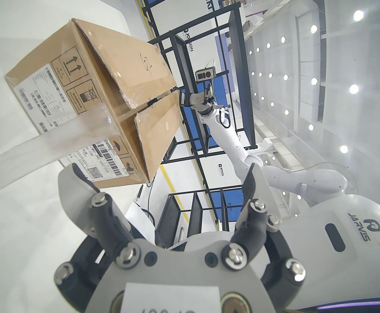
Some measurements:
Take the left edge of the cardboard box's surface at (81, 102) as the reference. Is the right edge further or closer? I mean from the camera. closer
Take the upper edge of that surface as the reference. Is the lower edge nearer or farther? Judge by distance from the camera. farther
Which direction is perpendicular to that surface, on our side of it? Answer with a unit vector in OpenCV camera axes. (-0.10, 0.51, -0.86)
